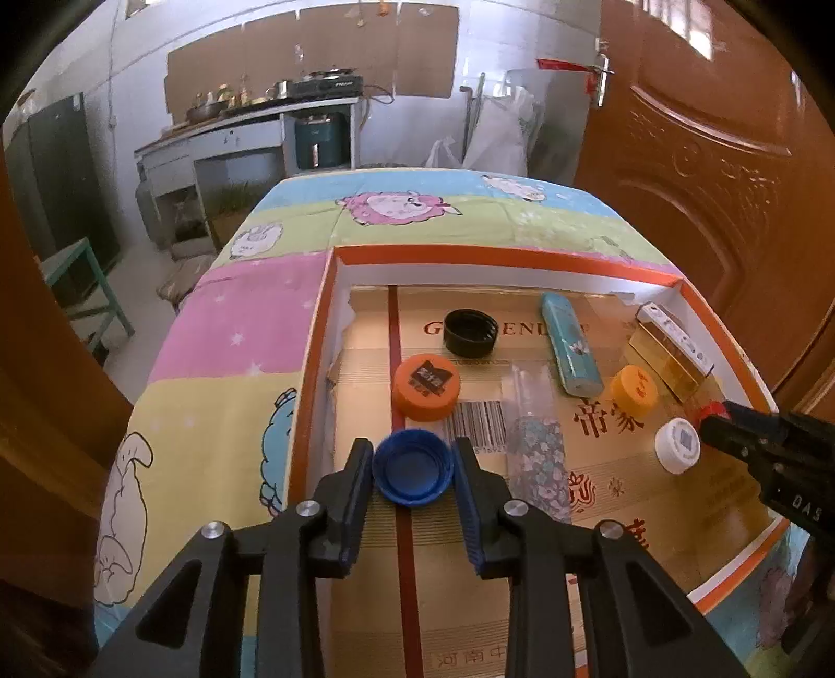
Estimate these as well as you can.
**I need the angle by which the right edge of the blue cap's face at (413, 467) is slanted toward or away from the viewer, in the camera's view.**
3° toward

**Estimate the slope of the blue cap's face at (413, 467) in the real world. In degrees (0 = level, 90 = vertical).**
29°

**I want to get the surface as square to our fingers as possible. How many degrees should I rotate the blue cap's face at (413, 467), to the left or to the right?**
turn it 4° right

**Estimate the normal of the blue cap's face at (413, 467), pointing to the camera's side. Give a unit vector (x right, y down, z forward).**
x=-0.04, y=-0.30, z=-0.95

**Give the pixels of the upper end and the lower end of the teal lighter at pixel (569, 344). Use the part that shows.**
(549, 290) and (586, 399)

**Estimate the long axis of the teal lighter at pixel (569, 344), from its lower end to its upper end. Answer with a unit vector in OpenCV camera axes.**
x=0.10, y=-0.66, z=0.74

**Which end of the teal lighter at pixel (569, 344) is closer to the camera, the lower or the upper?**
lower

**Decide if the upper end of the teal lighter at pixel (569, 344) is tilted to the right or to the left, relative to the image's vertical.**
left

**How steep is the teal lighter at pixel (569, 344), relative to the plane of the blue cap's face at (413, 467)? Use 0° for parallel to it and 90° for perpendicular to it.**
31°

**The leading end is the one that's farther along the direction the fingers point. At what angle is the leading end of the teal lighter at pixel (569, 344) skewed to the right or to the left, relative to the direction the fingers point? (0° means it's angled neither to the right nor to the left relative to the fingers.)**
7° right

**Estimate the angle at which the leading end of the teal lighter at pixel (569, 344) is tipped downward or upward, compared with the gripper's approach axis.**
31° up

